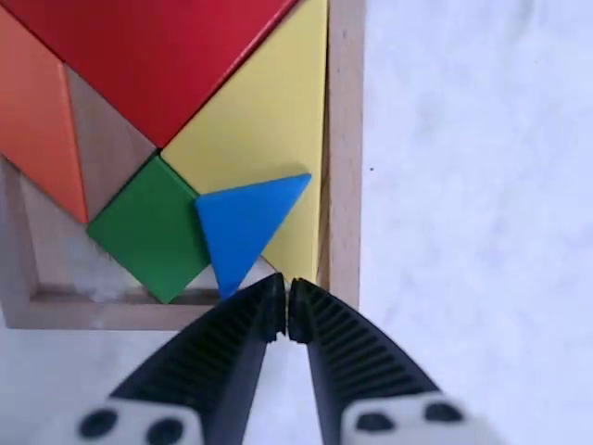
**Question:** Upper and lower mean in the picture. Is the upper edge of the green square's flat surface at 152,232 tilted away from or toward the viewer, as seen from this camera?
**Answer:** Toward the viewer

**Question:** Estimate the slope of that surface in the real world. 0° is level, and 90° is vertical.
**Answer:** 1°

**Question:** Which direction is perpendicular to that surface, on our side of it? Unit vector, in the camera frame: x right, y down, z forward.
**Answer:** x=-0.06, y=0.31, z=-0.95

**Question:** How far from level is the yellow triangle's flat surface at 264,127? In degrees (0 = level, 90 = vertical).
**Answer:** 1°

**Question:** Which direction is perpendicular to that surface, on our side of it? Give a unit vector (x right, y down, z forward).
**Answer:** x=-0.04, y=0.30, z=-0.95

